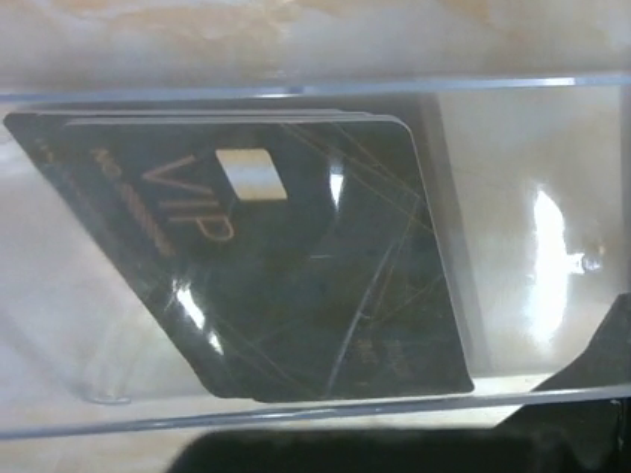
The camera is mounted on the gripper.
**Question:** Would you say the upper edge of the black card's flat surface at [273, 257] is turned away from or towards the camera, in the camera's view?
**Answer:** towards

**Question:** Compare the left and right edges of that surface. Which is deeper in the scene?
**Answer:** left

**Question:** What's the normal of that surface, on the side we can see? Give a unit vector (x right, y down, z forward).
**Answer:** x=-0.24, y=0.67, z=-0.70

